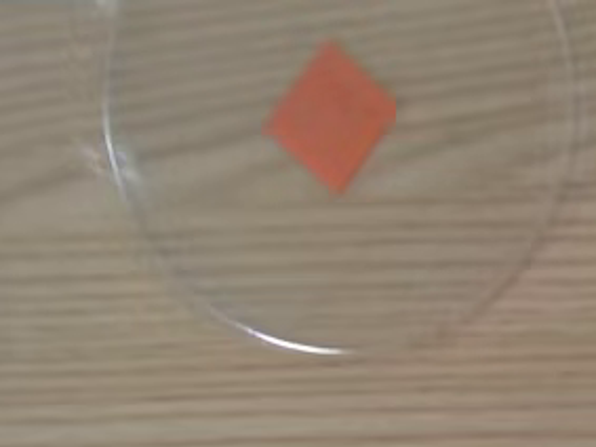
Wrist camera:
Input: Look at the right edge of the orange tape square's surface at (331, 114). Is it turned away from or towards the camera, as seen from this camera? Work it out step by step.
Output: Normal (right, down, forward): (-0.45, -0.19, -0.87)
Result: Towards
